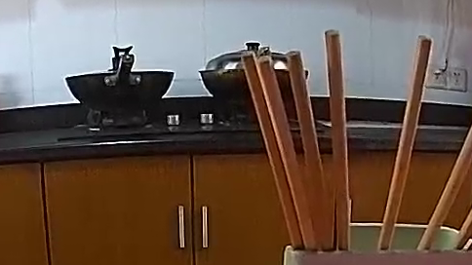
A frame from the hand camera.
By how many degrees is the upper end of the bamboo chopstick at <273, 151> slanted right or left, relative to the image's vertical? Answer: 15 degrees left
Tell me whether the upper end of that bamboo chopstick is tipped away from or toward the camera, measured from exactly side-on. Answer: Toward
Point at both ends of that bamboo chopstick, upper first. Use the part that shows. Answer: <245, 55> and <298, 248>
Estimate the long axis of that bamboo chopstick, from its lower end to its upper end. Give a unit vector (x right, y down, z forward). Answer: x=-0.26, y=-0.86, z=-0.45
